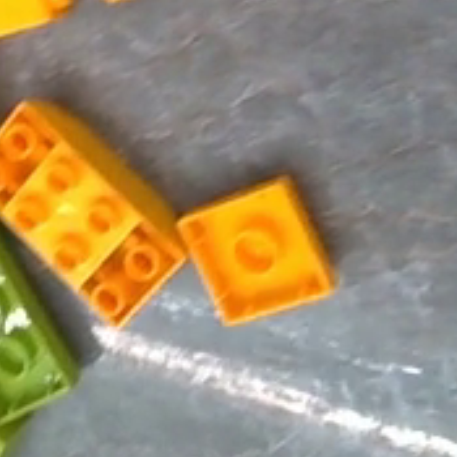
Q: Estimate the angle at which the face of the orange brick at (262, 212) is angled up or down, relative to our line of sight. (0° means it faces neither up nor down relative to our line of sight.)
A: 16 deg down.
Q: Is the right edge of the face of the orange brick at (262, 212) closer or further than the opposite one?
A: Closer.
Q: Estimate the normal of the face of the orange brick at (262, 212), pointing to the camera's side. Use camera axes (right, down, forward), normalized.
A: x=-0.31, y=0.27, z=-0.91
